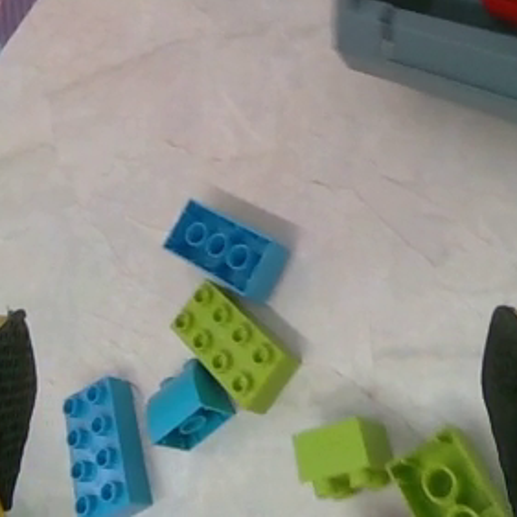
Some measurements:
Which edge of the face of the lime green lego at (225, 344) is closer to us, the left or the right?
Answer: The right edge
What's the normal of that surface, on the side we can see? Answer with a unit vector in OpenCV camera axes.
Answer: x=-0.47, y=-0.28, z=-0.84
